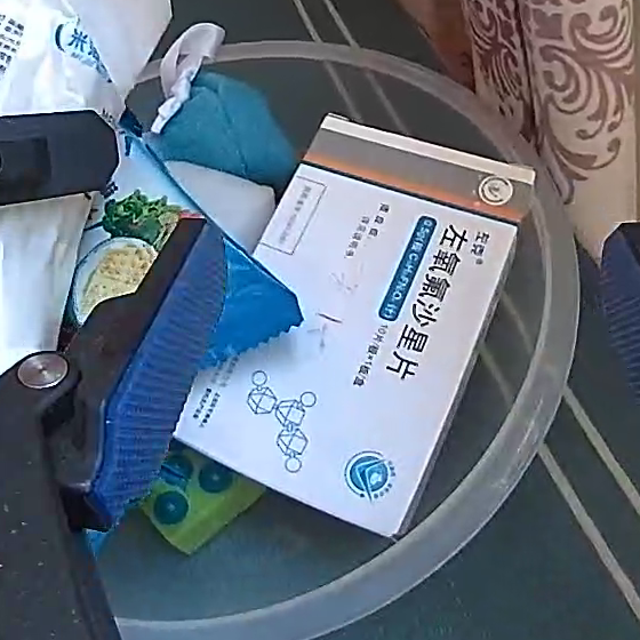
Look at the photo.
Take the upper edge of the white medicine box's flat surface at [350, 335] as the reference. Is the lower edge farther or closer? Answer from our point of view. closer
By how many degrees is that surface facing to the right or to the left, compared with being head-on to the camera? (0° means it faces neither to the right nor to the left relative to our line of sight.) 11° left
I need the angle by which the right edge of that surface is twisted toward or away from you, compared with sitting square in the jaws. 6° toward
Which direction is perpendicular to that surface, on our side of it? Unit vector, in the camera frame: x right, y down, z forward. [-0.21, -0.27, -0.94]
